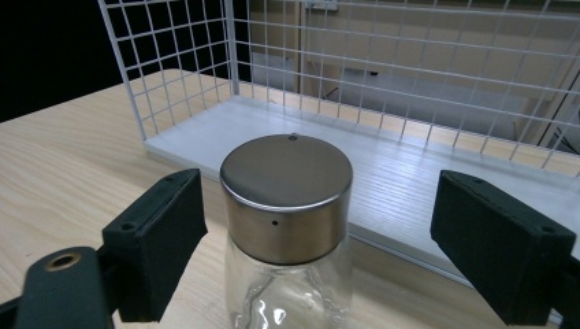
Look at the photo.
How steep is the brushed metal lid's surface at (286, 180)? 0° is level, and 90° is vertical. 1 deg.
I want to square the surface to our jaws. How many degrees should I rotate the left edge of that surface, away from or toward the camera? Turn it toward the camera by 1 deg.
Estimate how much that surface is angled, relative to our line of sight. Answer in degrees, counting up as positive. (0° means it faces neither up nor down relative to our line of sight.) 53
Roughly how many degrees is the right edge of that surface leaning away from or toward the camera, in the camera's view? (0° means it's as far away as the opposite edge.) Toward the camera by 1 deg.
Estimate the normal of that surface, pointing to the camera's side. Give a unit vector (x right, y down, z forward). x=0.00, y=-0.83, z=-0.56
